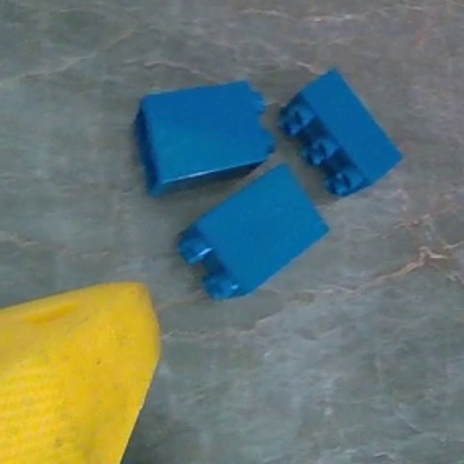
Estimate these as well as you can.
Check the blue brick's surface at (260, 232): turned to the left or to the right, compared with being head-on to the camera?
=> Right
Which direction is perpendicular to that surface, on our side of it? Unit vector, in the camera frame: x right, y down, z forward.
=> x=0.19, y=-0.10, z=-0.98
